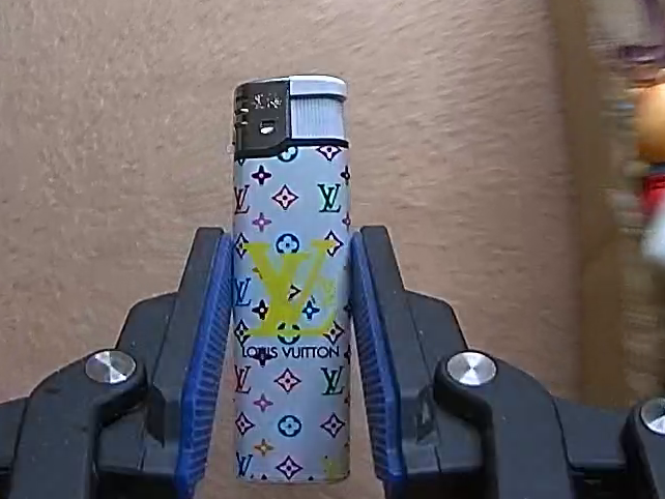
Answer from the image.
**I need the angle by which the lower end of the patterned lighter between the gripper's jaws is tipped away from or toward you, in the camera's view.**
3° toward

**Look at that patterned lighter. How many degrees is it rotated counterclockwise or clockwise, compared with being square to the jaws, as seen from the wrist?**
0°

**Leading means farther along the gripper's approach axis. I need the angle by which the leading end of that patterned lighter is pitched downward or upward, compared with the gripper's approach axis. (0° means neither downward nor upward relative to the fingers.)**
55° up

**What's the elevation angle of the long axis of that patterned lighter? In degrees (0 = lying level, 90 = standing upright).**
4°

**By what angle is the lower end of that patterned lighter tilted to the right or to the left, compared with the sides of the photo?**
0°

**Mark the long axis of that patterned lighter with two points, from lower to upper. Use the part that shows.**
<289, 483> and <291, 75>

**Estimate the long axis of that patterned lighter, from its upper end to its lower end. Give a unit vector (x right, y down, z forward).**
x=0.01, y=1.00, z=-0.09

